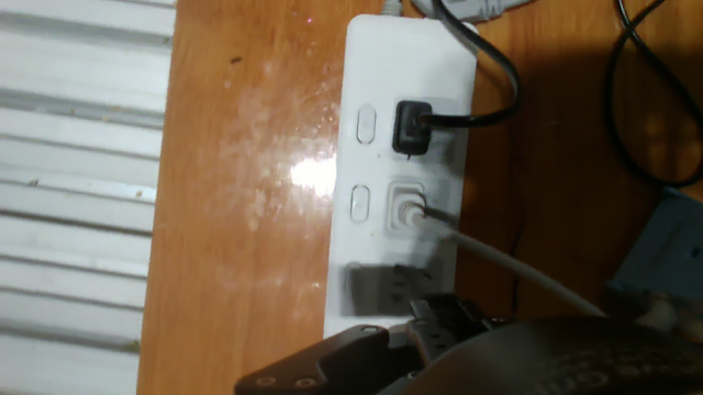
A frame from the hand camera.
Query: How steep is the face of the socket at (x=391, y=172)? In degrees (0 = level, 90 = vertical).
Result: 1°
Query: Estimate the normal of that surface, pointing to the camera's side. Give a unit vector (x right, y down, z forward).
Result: (-0.03, 0.04, -1.00)
